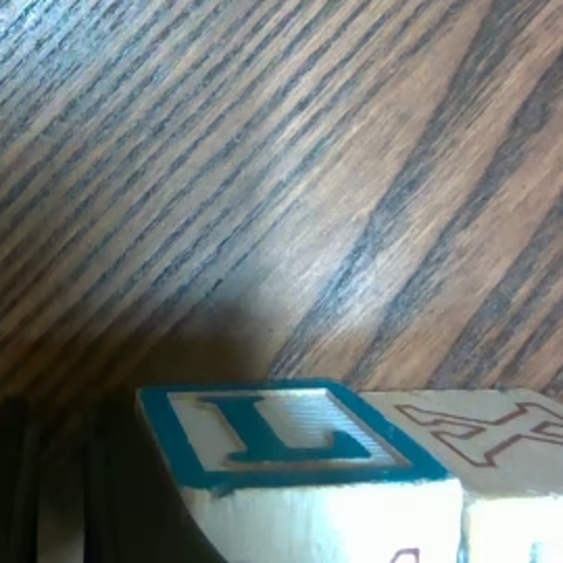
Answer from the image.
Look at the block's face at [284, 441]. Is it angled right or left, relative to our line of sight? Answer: Right
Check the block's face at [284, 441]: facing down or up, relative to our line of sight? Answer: Up
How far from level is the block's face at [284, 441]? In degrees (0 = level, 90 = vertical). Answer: 86 degrees
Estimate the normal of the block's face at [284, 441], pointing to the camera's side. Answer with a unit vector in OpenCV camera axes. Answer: [0.08, -0.96, -0.26]
